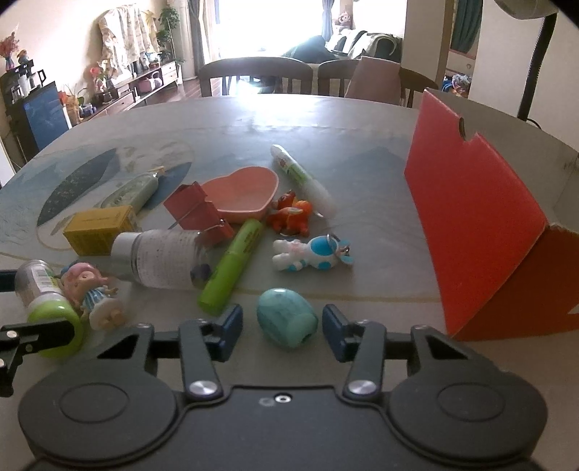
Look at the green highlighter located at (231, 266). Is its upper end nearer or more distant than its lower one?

More distant

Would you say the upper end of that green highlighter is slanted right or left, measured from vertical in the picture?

Right

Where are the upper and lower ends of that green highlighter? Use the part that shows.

(257, 220) and (206, 312)

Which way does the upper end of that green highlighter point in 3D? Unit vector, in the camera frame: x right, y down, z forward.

x=0.31, y=-0.69, z=0.66

